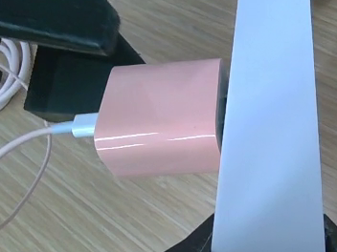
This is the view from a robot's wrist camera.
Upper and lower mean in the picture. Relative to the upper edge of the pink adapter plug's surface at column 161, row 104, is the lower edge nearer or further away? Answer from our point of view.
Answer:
nearer
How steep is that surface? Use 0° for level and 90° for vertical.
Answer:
25 degrees
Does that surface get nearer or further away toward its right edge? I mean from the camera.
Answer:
nearer
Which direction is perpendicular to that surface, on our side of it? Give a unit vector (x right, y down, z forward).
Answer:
[-0.32, -0.59, -0.74]
